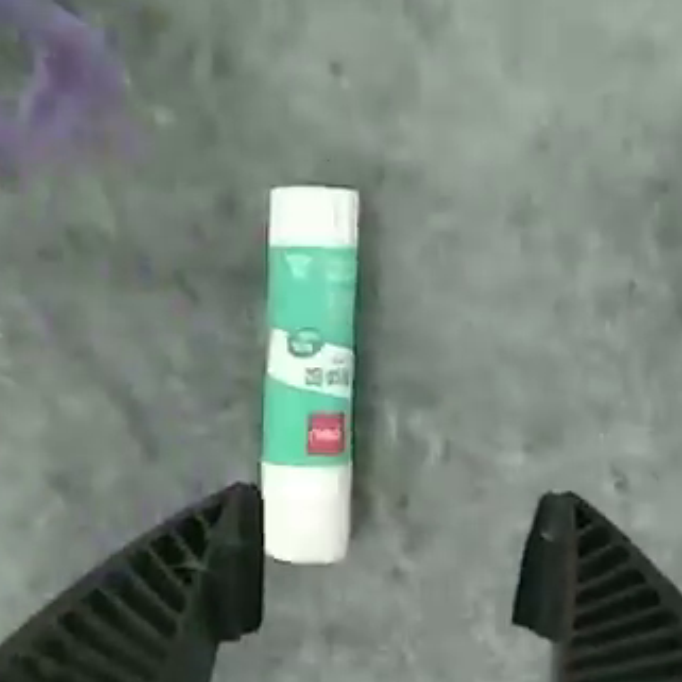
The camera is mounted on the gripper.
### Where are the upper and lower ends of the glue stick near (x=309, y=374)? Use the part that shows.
(x=313, y=187) and (x=305, y=562)

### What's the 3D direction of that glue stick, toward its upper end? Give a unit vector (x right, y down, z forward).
x=0.02, y=-1.00, z=-0.03

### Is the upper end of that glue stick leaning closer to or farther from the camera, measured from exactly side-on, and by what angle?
4 degrees closer.

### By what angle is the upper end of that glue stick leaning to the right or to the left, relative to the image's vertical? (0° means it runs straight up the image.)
1 degree right.

